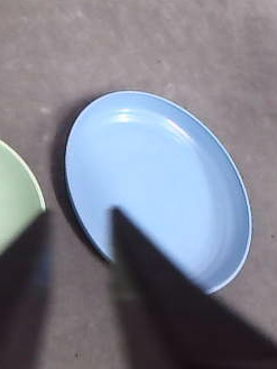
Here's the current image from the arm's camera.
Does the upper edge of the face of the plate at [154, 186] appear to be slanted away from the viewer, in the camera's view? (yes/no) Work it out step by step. Normal (right, down, forward): [0.53, -0.41, -0.74]
Result: yes
